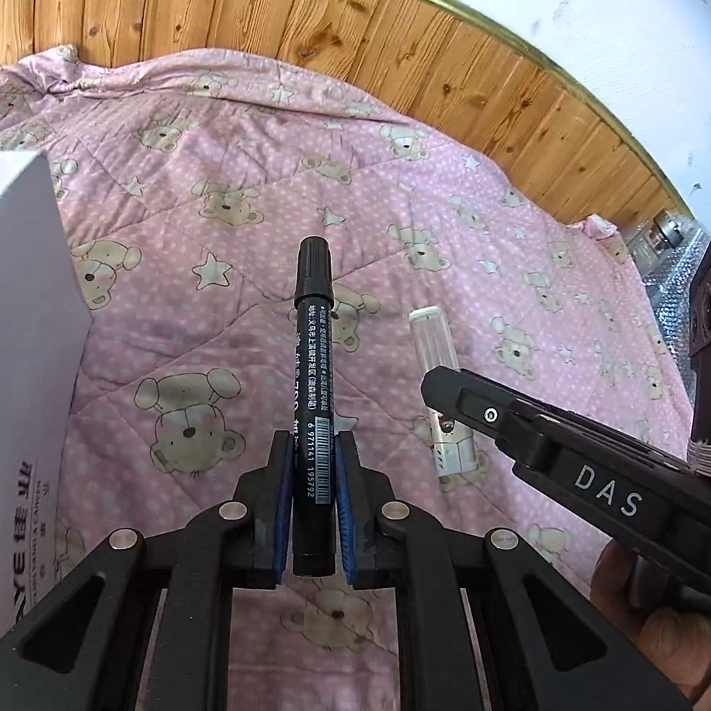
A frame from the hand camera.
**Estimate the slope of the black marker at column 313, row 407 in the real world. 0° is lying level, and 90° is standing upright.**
4°

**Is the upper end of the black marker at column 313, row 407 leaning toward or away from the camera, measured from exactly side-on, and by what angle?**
21° away from the camera

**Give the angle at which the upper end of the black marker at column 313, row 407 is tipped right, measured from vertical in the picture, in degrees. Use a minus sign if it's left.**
0

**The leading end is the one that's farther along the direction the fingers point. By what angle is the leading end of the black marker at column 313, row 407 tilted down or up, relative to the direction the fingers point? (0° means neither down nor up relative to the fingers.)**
48° up

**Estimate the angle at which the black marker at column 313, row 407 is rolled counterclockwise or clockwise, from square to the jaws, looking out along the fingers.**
0°

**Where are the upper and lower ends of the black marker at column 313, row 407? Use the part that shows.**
column 313, row 236 and column 313, row 576

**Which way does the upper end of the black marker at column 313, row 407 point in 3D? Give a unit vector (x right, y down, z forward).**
(-0.05, -0.91, 0.42)

